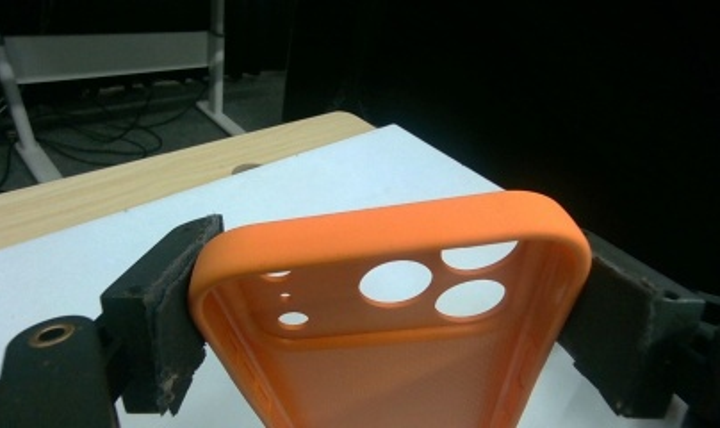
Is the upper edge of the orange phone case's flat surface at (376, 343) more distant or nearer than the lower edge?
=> Nearer.
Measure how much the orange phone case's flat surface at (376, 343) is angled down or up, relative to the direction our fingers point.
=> Down by 21°.
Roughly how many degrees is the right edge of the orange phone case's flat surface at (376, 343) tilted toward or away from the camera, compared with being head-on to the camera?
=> Away from the camera by 5°.
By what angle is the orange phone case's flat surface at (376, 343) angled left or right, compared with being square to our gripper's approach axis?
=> Left by 1°.
